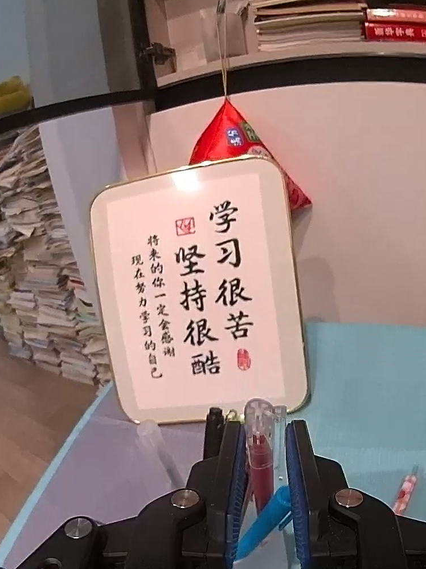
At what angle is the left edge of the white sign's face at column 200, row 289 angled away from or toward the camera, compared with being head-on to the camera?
away from the camera by 12°
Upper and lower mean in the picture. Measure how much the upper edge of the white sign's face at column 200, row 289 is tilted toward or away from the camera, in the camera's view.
toward the camera by 3°
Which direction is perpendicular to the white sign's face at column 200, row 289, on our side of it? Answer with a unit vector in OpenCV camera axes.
[-0.18, 0.03, -0.98]
